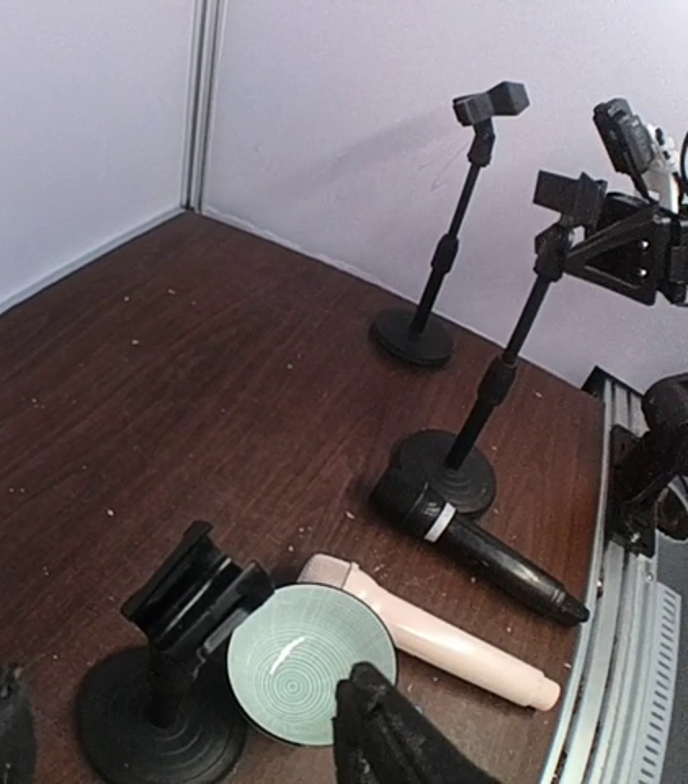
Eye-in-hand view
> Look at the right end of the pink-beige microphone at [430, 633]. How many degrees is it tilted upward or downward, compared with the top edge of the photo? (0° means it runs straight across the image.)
downward by 31°
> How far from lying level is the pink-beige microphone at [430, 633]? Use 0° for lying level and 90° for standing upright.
7°
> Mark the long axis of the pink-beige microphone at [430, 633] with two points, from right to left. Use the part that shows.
[554, 706] and [309, 559]
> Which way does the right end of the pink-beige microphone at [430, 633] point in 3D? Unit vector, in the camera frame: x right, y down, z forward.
[0.86, 0.51, -0.02]
